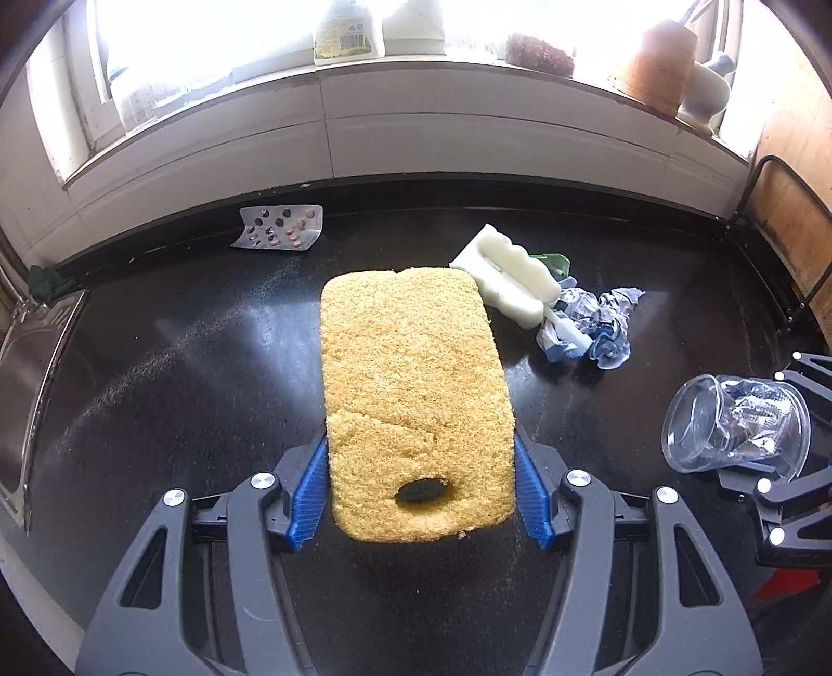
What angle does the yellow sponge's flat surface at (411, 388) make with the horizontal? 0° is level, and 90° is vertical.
8 deg

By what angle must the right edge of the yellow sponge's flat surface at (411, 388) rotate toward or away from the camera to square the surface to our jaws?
turn it toward the camera by 3 deg

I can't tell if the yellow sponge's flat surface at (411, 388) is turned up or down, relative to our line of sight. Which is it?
up

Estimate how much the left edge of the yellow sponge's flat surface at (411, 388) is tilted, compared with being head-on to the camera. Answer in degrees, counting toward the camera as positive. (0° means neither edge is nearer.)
3

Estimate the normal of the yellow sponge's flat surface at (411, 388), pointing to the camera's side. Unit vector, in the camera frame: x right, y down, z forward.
(0.07, -0.47, -0.88)

